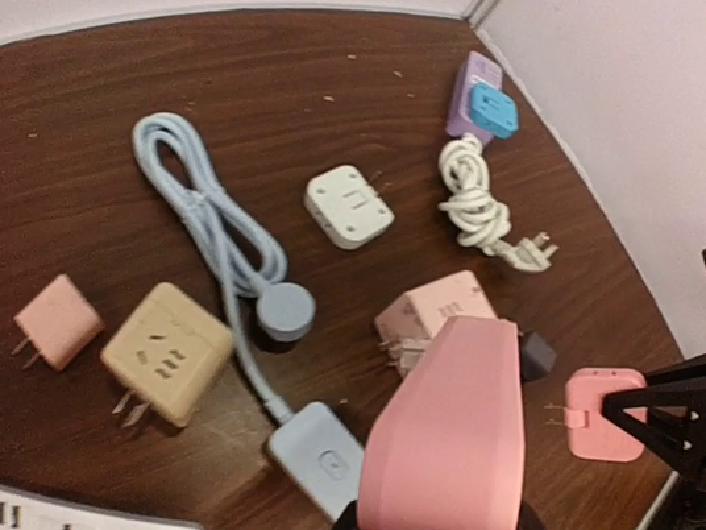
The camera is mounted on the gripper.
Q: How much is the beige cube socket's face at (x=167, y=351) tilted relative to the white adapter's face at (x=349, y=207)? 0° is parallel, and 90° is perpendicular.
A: 1°.
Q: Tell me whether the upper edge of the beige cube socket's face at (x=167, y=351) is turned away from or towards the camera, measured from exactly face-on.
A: Away from the camera.
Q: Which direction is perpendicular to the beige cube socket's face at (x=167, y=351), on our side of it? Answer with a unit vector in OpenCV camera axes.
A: [0.36, -0.44, -0.83]
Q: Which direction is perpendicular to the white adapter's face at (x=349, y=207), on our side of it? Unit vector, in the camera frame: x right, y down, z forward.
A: [0.34, -0.43, -0.84]
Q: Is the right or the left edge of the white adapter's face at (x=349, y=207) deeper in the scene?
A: The right edge.
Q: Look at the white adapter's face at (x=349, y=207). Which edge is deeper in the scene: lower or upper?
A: The upper edge.
